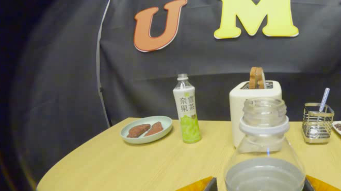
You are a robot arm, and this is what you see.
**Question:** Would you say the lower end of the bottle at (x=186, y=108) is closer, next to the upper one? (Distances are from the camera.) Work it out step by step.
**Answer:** Ends: lower (x=193, y=142); upper (x=181, y=73)
Axis, upper to lower (right, down, forward): x=0.15, y=0.98, z=0.10
Result: no

